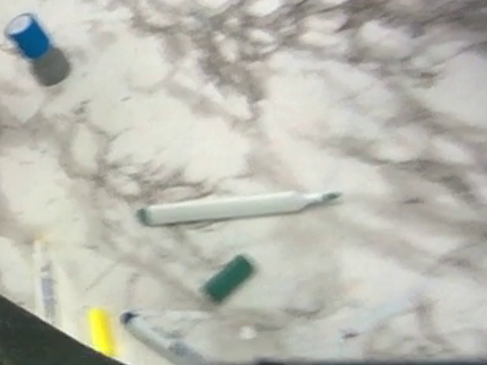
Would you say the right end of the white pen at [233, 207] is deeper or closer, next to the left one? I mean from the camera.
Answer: Closer
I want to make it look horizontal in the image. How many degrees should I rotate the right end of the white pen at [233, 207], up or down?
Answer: Turn it down by 5 degrees
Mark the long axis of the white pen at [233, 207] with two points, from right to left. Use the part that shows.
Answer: [341, 197] and [137, 216]
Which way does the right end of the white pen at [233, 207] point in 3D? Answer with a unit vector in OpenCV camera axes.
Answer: x=0.96, y=-0.13, z=-0.23
